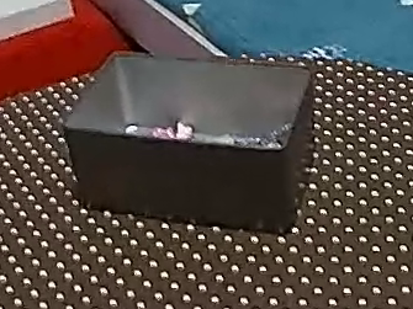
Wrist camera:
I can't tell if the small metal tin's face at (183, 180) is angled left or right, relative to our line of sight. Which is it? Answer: Left.
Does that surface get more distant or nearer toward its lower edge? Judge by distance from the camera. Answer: More distant.
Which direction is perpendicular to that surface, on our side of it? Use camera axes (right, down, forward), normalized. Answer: (-0.28, 0.59, -0.75)
